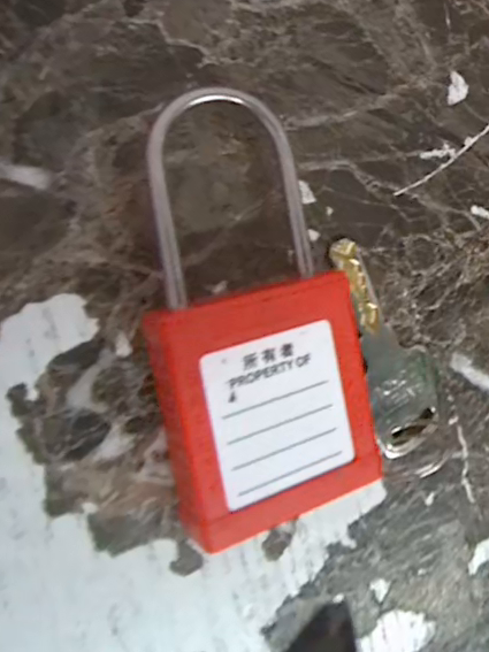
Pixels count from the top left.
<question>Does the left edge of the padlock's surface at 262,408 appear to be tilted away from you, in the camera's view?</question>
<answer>Nope</answer>
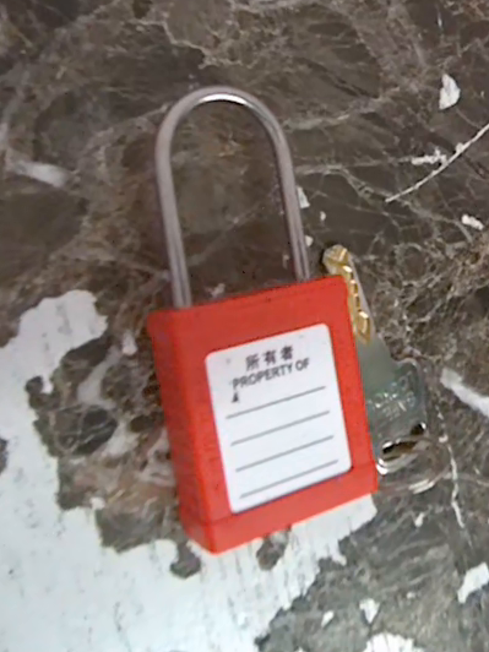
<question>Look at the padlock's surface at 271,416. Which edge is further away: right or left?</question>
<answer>The right edge</answer>
